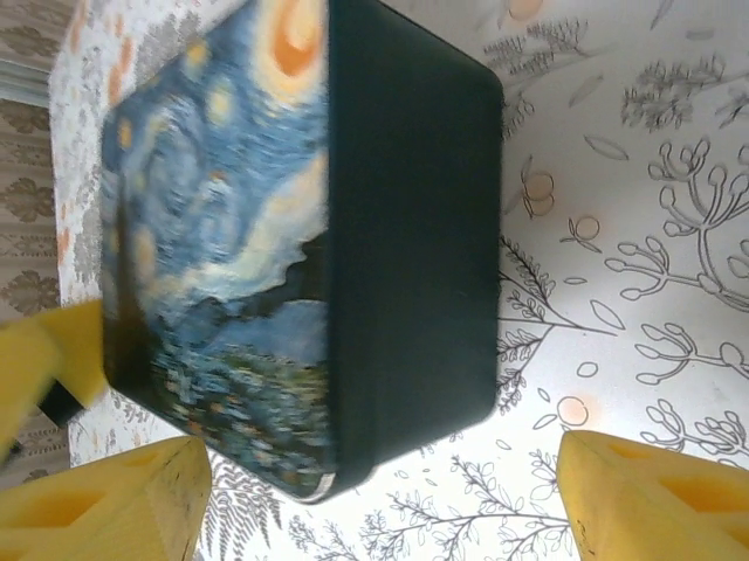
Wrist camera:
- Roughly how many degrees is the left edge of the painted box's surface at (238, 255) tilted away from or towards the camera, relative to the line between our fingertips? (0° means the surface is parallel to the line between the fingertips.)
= 44° away
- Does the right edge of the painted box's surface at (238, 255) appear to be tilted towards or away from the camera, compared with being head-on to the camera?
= towards
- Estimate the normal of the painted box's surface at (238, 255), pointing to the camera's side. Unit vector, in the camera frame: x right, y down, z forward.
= (-0.70, 0.03, -0.72)
